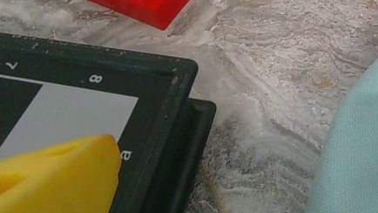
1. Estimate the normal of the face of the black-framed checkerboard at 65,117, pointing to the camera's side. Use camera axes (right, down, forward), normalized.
(-0.26, -0.42, -0.87)
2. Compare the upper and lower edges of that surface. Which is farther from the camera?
The upper edge.
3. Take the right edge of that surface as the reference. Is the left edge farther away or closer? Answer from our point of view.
Farther away.
